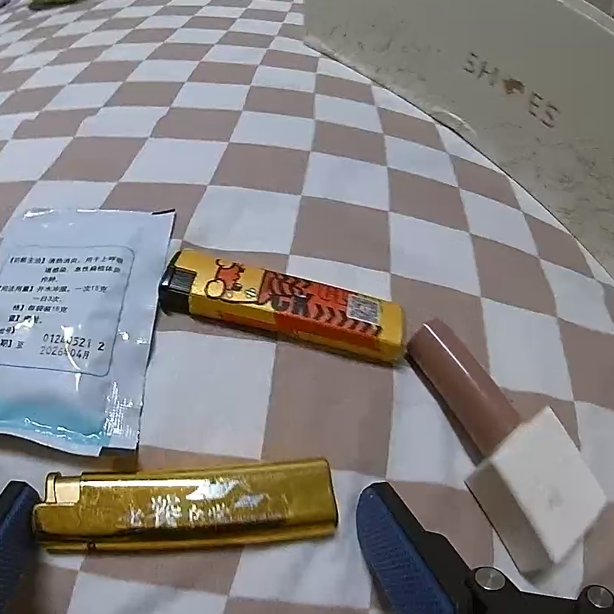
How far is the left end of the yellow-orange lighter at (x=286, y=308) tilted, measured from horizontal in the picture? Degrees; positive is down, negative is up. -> -15
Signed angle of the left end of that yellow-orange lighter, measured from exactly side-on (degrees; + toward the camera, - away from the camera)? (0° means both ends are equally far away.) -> 0
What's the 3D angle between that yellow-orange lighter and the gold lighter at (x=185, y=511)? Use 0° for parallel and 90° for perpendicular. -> 22 degrees
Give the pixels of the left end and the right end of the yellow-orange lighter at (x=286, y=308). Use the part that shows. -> (x=164, y=278) and (x=407, y=342)
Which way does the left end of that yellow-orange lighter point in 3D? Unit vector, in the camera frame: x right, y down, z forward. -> x=-0.97, y=-0.25, z=-0.05
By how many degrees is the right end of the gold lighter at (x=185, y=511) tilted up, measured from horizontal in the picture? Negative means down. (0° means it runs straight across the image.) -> 5
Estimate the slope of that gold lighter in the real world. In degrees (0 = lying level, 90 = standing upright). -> 0 degrees
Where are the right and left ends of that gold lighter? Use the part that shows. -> (x=336, y=493) and (x=33, y=518)
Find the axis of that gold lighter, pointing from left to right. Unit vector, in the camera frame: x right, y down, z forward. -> x=0.96, y=-0.07, z=0.27
